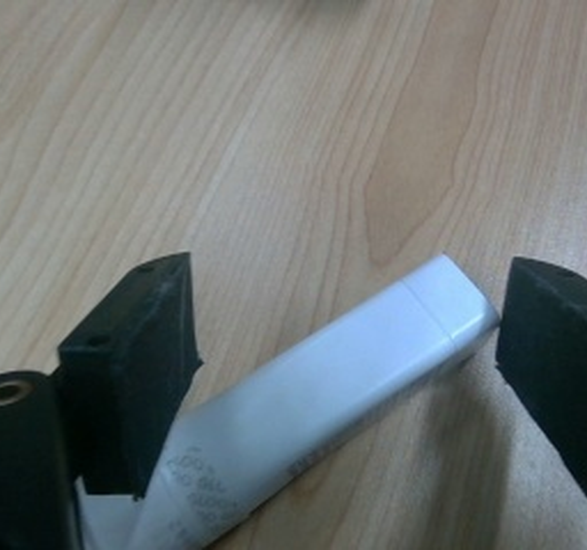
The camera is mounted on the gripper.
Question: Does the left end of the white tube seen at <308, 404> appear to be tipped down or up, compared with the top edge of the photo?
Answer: Down

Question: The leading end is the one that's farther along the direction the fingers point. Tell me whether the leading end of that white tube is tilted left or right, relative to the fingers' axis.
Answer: Right

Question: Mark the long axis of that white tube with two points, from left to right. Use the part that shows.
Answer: <124, 537> and <472, 283>

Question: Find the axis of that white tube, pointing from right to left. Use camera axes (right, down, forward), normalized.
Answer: x=-0.82, y=0.54, z=-0.20

